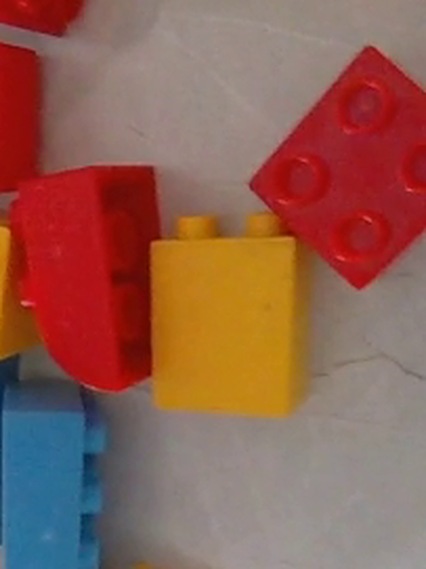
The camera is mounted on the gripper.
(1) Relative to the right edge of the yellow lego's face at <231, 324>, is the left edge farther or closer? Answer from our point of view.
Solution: Farther.
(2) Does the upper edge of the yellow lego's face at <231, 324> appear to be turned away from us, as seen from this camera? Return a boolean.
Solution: False
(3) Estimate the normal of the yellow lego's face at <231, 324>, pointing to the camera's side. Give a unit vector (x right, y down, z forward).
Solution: x=-0.28, y=0.10, z=-0.96
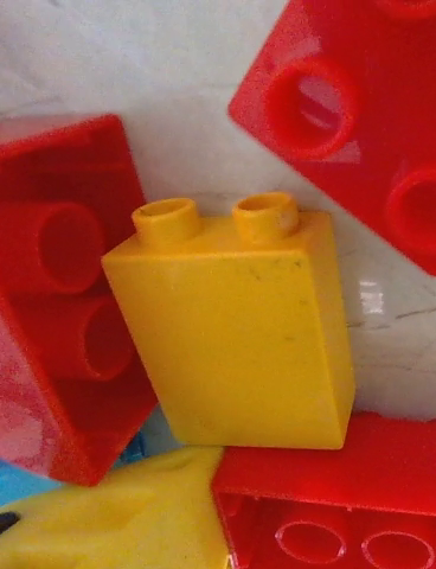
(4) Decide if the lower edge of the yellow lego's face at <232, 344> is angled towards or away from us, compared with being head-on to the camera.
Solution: Away.
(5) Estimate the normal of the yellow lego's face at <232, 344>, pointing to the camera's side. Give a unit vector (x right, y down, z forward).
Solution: x=-0.37, y=0.48, z=-0.80
